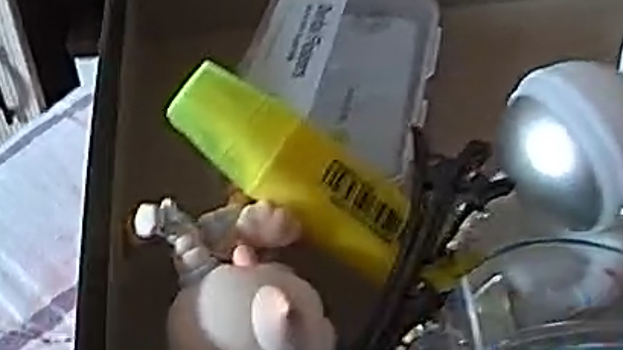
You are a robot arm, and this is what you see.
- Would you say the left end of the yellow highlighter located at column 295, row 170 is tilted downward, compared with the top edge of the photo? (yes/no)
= no
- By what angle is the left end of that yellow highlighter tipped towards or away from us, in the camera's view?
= 1 degree towards us
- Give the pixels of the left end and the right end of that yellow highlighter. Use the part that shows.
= column 181, row 83 and column 410, row 255
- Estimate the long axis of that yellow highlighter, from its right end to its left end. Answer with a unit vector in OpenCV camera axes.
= (-0.80, -0.60, -0.04)
